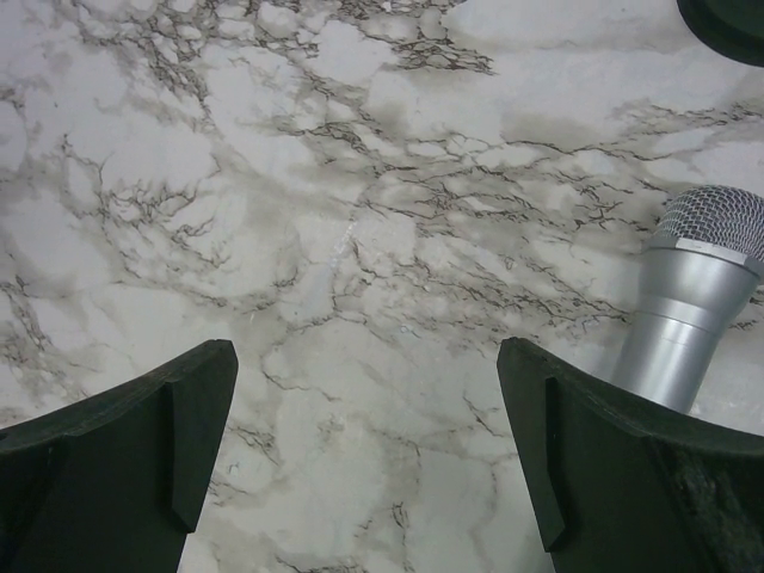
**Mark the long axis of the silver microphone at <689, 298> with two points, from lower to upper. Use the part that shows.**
<654, 402> and <726, 186>

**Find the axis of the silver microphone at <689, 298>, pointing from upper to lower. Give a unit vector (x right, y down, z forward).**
(-0.24, 0.96, 0.12)

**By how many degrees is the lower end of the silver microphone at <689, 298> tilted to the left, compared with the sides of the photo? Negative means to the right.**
18

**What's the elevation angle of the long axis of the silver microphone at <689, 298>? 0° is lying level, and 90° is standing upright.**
12 degrees

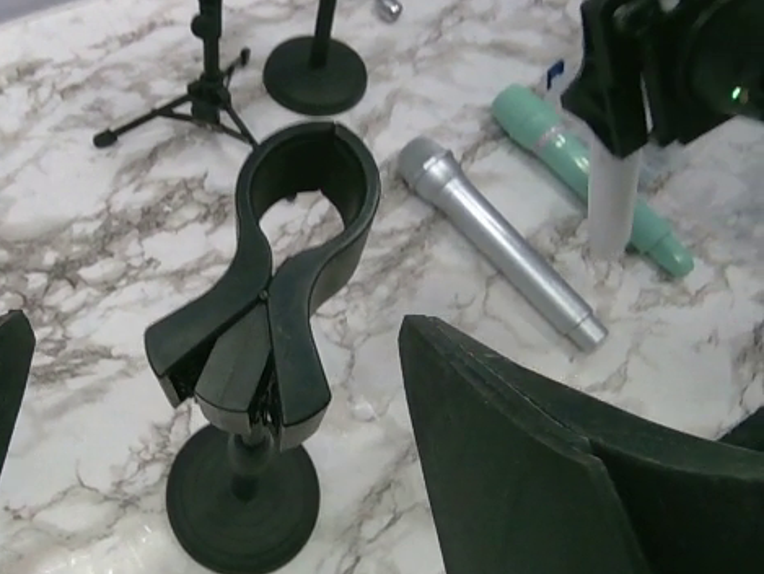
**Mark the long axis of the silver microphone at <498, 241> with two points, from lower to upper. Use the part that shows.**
<598, 345> and <406, 145>

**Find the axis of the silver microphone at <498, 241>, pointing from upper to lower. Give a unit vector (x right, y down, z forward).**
(0.64, 0.75, -0.15)

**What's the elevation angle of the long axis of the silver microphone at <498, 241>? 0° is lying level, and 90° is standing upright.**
5 degrees

